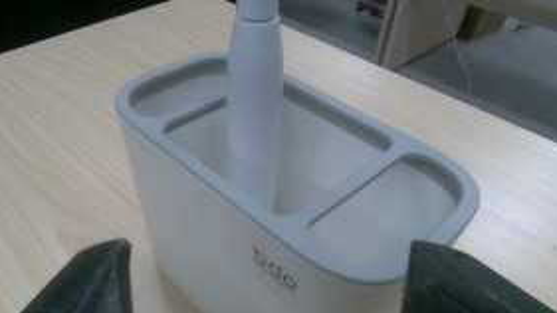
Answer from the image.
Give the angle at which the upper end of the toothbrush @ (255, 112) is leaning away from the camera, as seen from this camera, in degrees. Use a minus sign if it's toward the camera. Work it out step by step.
Ends: upper (258, 0); lower (252, 210)
Axis, lower to upper (right, down, forward): [0.06, -0.84, -0.54]
Result: -29
